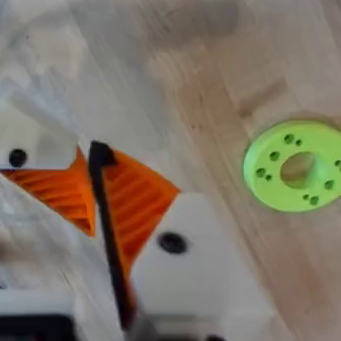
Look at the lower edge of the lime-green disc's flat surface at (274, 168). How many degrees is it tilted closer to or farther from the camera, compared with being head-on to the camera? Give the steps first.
Normal (right, down, forward): x=0.18, y=0.35, z=-0.92
Result: Farther by 22°
